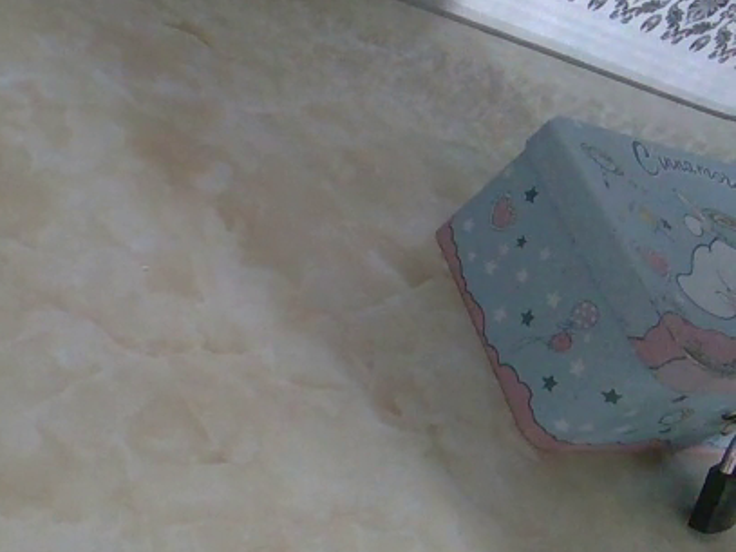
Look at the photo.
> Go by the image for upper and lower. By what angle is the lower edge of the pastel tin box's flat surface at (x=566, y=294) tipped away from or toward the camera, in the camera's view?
8 degrees toward
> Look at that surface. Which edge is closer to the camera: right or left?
Right
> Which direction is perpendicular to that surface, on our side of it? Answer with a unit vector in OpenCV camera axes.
x=-0.78, y=-0.13, z=-0.62
